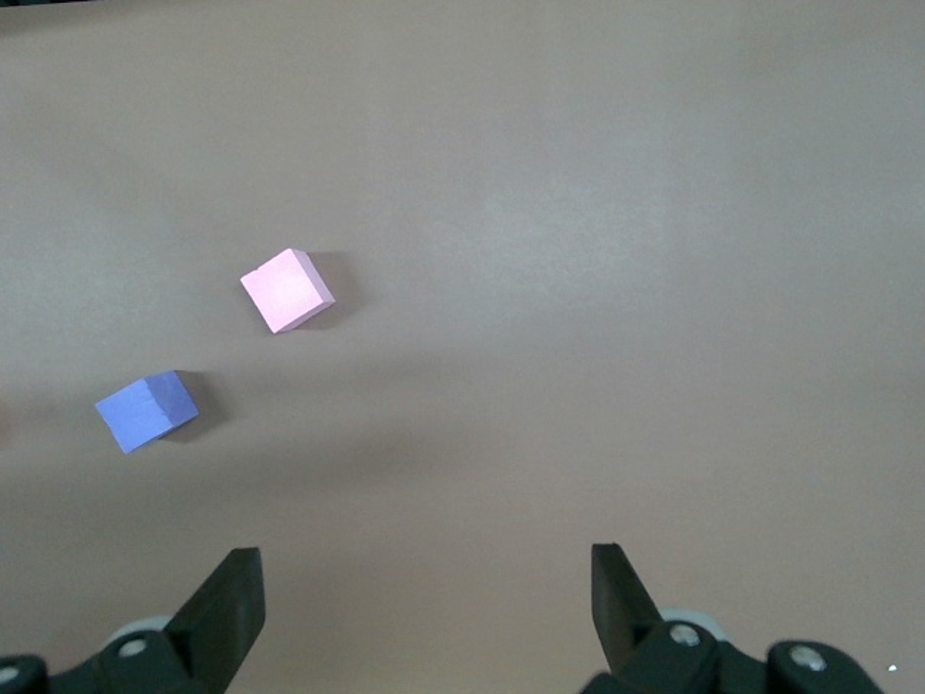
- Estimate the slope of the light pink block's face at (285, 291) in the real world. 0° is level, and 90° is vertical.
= 3 degrees
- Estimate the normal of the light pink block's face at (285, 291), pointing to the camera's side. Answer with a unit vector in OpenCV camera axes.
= x=-0.05, y=0.12, z=-0.99
